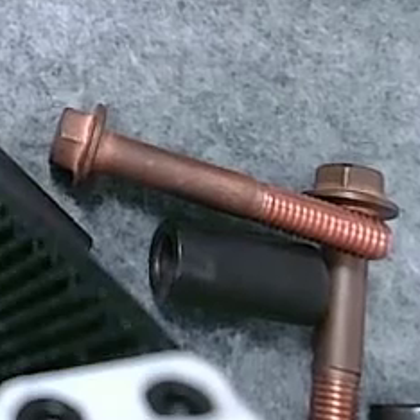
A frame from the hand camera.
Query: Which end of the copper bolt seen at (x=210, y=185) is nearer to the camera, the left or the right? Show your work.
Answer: Ends: right (x=390, y=243); left (x=55, y=135)
Axis, left to right (right, down, forward): (0.92, 0.28, 0.27)
Result: the left end
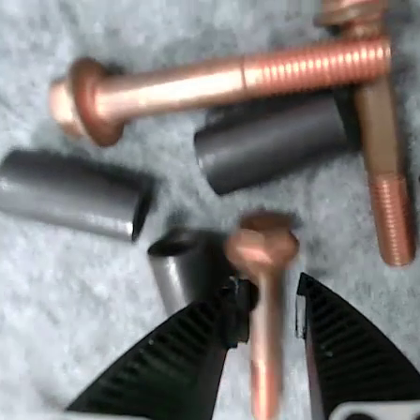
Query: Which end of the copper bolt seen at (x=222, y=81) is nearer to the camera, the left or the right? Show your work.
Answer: Ends: right (x=389, y=52); left (x=51, y=111)
Axis, left to right (right, down, forward): (0.94, -0.10, -0.33)
Result: the right end
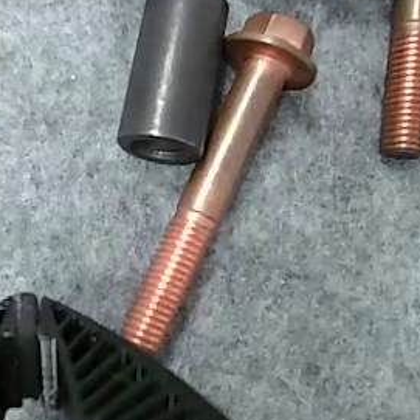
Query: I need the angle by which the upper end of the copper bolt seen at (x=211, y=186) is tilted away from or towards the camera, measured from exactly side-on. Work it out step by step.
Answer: Ends: upper (x=289, y=16); lower (x=139, y=346)
Axis, lower to upper (right, down, forward): (0.40, -0.91, 0.12)
Result: 9° away from the camera
